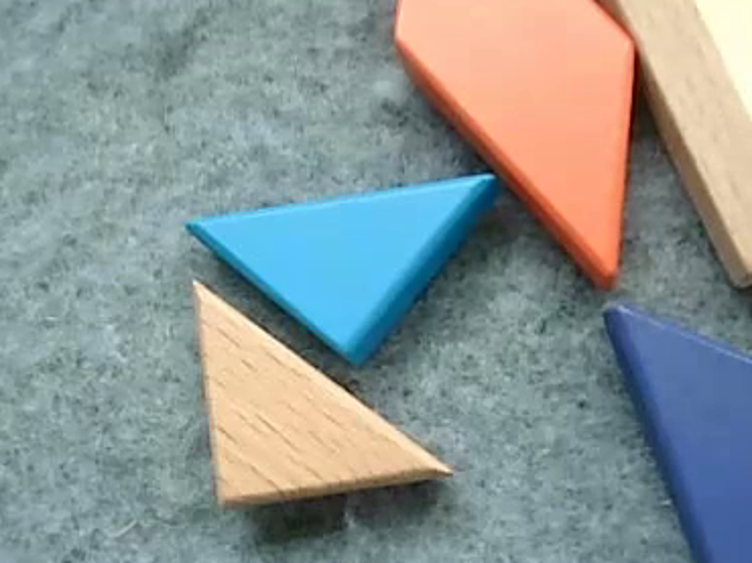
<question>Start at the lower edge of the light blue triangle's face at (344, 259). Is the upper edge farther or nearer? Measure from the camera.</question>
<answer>farther</answer>
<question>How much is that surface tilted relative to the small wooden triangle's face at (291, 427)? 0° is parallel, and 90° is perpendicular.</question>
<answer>1 degree</answer>
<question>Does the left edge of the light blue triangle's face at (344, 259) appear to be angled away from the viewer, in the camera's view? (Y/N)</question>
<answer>Y</answer>
